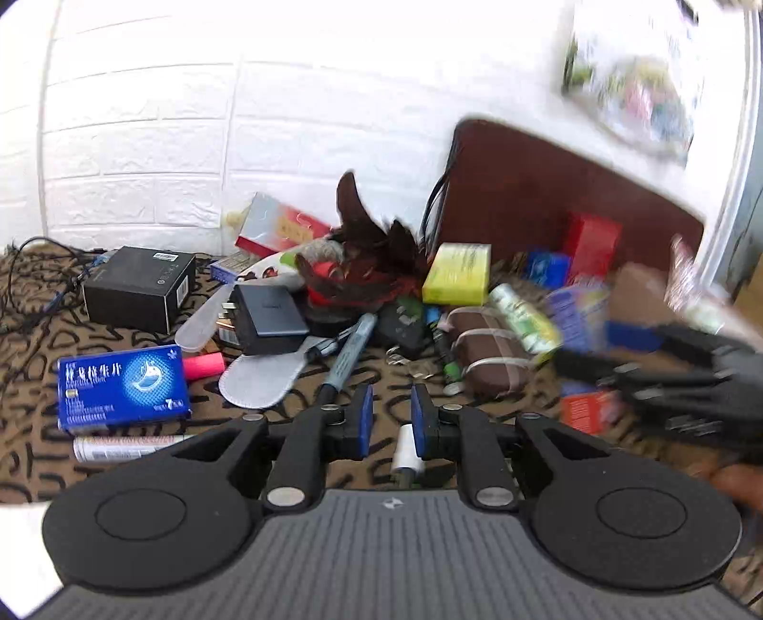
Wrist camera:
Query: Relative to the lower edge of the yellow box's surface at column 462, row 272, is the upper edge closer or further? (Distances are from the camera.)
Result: further
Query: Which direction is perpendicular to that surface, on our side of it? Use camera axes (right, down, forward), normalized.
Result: [-0.09, -0.83, -0.55]
